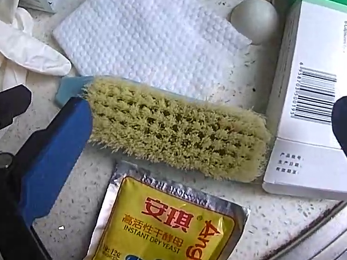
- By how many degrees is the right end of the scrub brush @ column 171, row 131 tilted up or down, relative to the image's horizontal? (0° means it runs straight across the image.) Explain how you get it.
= Ends: right column 267, row 154; left column 77, row 98
Result: 16° down
